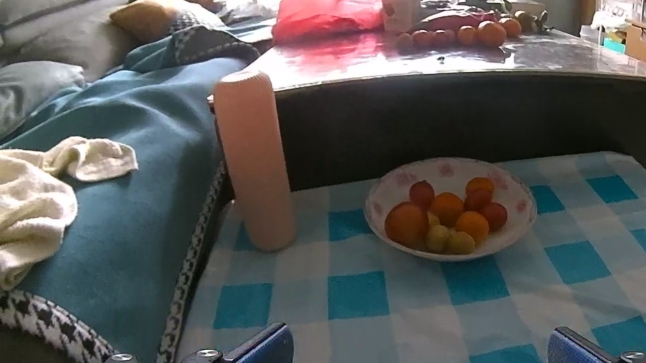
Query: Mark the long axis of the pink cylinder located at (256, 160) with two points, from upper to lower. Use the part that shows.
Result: (239, 71) and (279, 249)
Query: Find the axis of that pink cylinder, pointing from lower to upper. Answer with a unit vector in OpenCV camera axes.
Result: (-0.14, -0.87, -0.47)
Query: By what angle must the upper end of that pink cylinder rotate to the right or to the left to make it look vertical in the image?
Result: turn it to the right by 13 degrees
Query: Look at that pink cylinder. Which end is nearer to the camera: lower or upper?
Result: the upper end
